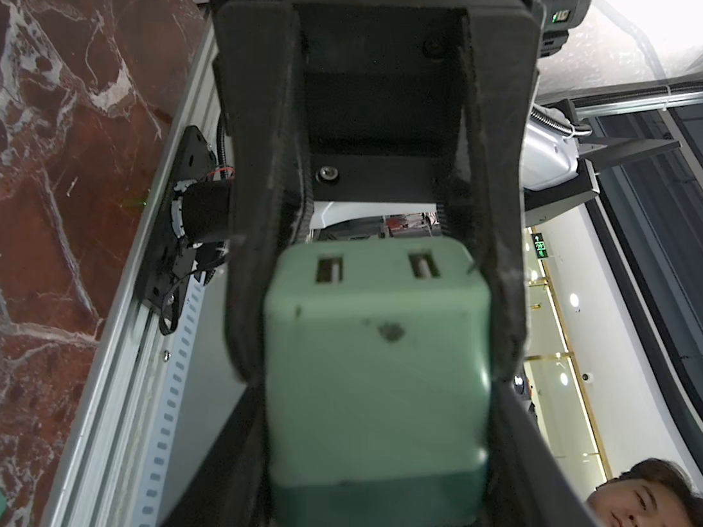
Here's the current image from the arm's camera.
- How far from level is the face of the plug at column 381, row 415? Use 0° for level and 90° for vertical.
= 81°
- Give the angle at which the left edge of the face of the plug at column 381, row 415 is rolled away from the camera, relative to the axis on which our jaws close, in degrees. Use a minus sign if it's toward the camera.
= -5
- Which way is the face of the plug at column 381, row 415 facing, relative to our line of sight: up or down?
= Down
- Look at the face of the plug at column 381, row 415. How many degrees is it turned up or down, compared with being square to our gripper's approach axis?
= Up by 23°
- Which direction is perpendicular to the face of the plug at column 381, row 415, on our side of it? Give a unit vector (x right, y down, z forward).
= [0.02, 0.32, -0.95]
